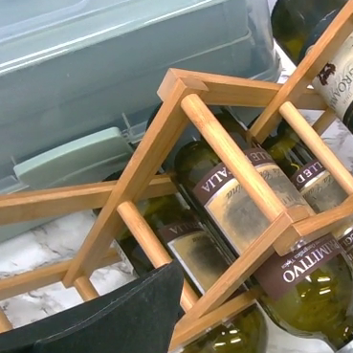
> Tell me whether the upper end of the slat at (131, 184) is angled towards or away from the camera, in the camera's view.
Towards the camera.
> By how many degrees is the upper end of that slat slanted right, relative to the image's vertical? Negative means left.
31
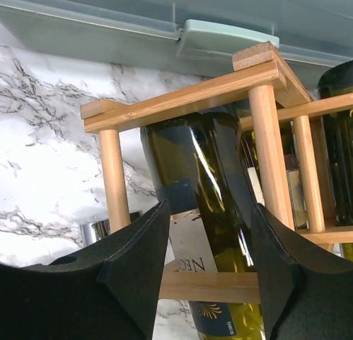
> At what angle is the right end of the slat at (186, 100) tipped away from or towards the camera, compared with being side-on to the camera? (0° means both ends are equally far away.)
Towards the camera by 32°.
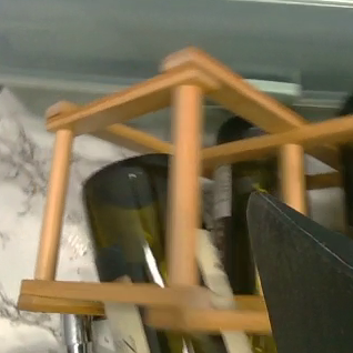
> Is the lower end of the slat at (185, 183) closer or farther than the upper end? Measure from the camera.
Closer.
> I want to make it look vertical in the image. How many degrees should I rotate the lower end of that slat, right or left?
Turn it right by 2°.
